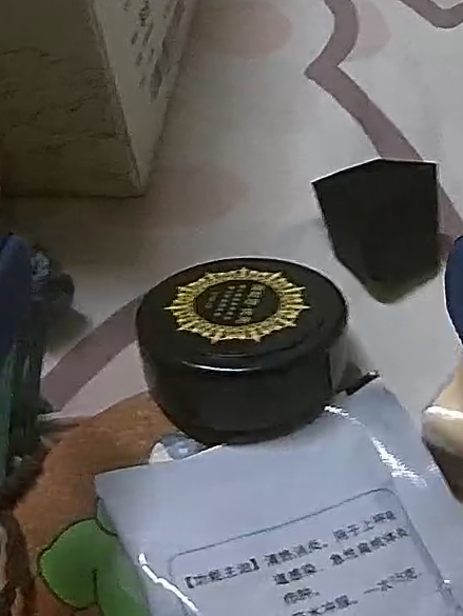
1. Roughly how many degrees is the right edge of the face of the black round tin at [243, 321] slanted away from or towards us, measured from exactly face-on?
Towards by 8°
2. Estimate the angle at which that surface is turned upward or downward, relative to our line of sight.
Up by 52°
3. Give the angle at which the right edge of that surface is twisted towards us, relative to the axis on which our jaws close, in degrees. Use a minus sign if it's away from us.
5
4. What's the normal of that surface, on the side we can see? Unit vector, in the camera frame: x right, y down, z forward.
(-0.09, -0.80, -0.60)
